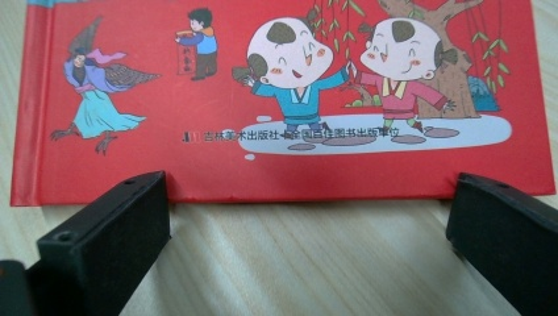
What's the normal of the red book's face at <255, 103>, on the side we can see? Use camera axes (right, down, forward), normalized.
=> (-0.04, -0.23, -0.97)
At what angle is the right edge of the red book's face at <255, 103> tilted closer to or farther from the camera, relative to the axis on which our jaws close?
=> closer by 3°
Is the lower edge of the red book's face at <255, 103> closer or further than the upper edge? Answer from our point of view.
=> closer
